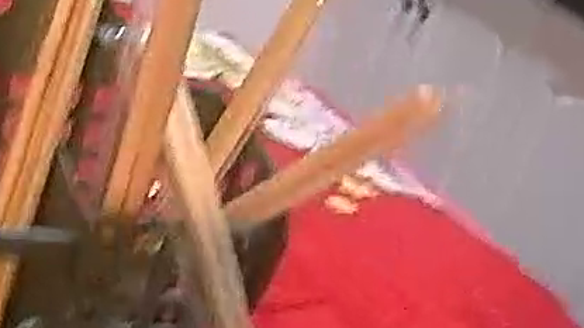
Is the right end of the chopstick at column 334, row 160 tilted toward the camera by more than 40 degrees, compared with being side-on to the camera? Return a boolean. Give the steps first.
Ends: right column 439, row 96; left column 227, row 223
Axis, left to right (right, down, forward): x=0.77, y=-0.47, z=-0.43
Result: false
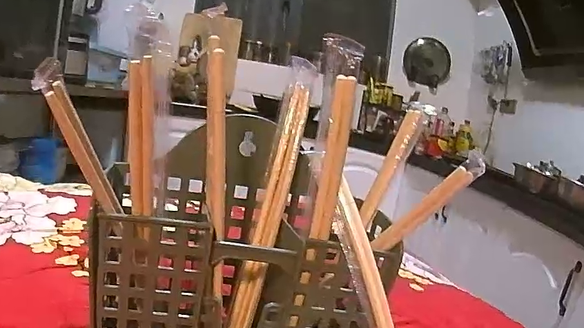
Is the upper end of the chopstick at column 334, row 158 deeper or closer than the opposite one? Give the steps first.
Ends: upper column 347, row 75; lower column 318, row 240
Axis, lower to upper (right, down, forward): x=0.17, y=-0.97, z=-0.18
Result: closer
